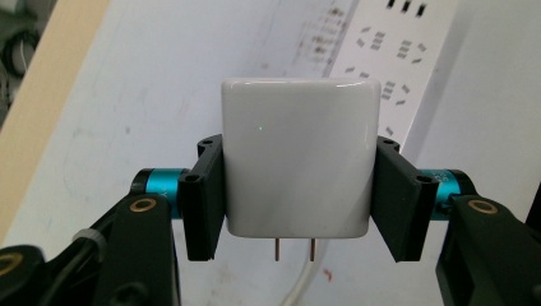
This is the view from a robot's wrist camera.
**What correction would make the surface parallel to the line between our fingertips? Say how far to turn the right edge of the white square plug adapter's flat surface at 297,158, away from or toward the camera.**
turn it 2° away from the camera

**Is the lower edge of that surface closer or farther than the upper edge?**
farther

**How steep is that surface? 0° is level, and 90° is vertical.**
21°

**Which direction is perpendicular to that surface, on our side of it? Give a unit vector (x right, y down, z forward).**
x=-0.03, y=0.25, z=-0.97

